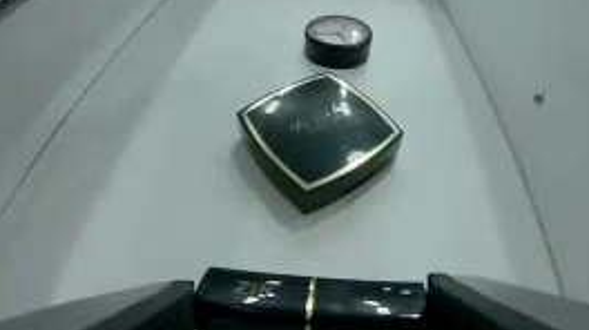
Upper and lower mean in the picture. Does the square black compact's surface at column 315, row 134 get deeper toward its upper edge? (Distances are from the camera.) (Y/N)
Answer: Y
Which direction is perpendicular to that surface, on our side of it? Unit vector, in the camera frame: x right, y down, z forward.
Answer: (-0.02, -0.58, -0.81)
